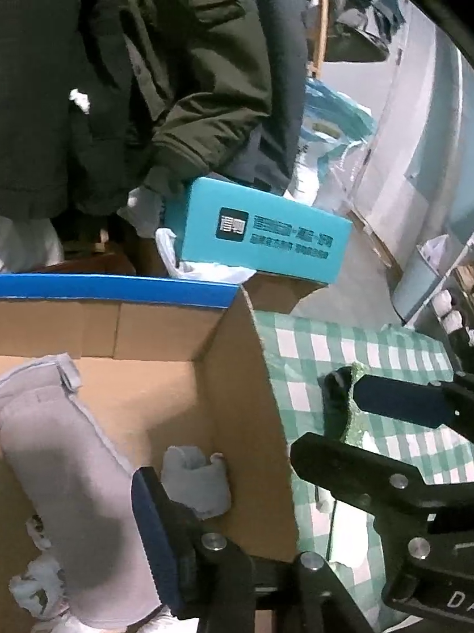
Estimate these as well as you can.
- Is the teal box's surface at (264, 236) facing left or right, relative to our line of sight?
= right
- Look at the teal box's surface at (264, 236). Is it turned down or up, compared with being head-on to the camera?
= down
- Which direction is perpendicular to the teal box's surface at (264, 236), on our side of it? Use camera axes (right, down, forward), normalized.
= [0.42, 0.52, -0.75]
